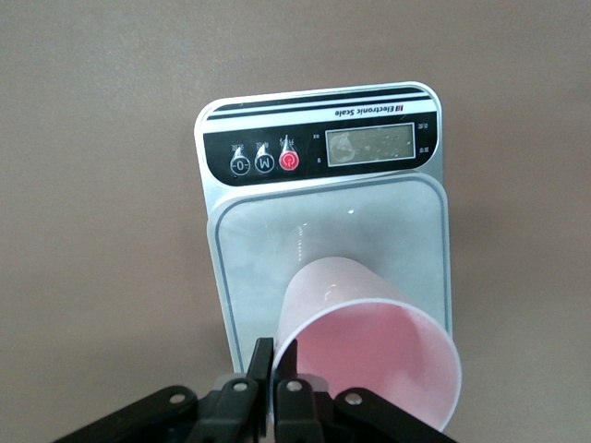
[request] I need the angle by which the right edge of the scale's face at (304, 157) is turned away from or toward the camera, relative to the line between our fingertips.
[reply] 4 deg away
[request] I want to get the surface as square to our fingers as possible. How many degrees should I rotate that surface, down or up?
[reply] turn it 8 deg up
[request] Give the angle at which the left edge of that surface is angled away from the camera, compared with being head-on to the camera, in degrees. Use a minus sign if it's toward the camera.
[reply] -5
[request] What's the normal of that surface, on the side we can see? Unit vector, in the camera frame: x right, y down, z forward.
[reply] x=0.06, y=0.21, z=-0.98
